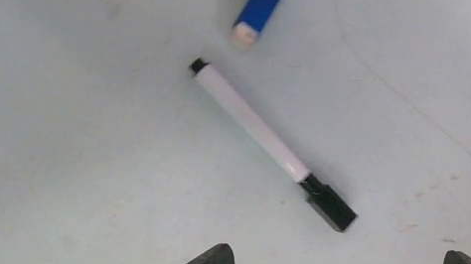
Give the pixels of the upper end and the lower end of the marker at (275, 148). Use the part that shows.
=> (194, 62) and (349, 226)
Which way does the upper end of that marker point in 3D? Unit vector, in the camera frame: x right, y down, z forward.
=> x=-0.69, y=-0.72, z=0.01
